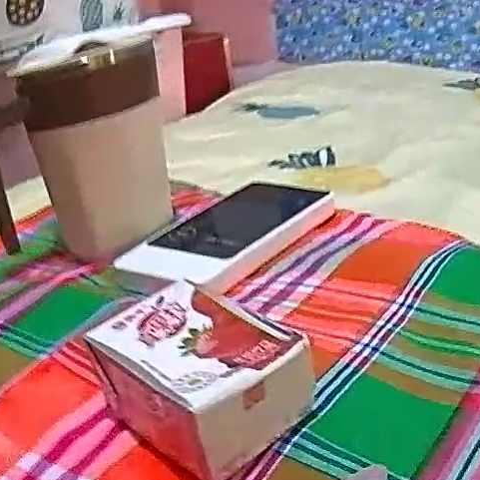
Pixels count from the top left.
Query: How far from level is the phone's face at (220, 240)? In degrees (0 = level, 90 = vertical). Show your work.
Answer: Normal (right, down, forward): x=-0.12, y=-0.90, z=-0.41
Up: x=-0.11, y=-0.90, z=-0.42
Result: 0°
